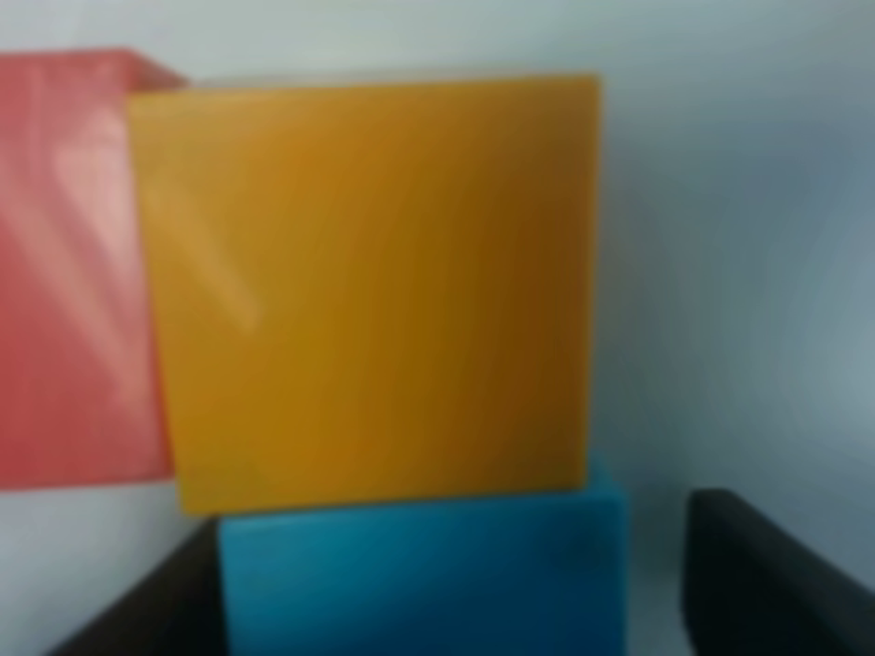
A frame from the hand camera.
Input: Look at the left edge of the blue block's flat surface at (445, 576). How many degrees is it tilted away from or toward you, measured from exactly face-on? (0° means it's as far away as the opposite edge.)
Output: toward by 4 degrees
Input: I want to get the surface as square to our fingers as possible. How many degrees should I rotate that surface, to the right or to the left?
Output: turn it left by 3 degrees
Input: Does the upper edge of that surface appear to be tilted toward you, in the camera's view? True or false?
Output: true
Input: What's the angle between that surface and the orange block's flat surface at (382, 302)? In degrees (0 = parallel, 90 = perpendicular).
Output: 1 degree
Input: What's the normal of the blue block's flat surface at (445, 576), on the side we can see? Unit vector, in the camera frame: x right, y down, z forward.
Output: [0.05, 0.16, -0.99]
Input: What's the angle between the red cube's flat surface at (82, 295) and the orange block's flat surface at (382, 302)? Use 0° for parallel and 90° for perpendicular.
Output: 3 degrees
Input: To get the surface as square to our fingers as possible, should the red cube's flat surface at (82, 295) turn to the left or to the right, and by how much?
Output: turn it left by 5 degrees
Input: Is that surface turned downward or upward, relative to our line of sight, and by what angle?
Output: down by 6 degrees
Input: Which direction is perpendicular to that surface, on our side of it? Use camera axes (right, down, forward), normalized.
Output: [0.10, 0.13, -0.99]
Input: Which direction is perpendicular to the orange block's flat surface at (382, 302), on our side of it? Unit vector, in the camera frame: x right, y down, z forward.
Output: [0.07, 0.17, -0.98]
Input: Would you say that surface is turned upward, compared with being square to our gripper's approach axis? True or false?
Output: true
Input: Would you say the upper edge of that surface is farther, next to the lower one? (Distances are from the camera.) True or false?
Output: false
